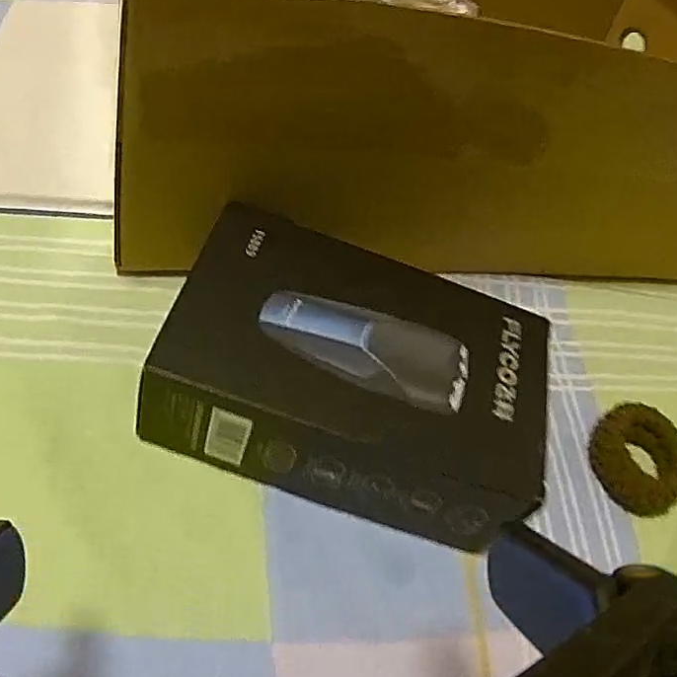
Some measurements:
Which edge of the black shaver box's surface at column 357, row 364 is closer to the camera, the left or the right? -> The left edge.
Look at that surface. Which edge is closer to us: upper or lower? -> The lower edge.
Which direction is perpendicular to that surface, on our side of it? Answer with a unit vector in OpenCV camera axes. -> [0.24, -0.58, -0.78]
